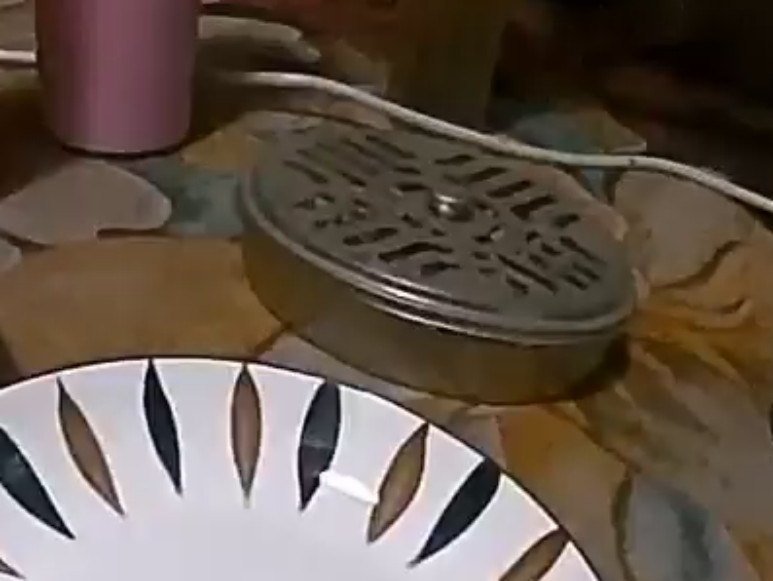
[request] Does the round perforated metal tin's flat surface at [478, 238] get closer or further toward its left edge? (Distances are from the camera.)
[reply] Closer
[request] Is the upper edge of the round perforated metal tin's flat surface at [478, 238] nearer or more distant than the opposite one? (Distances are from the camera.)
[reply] More distant
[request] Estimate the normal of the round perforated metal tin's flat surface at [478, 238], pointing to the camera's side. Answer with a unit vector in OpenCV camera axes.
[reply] [0.21, -0.84, -0.50]
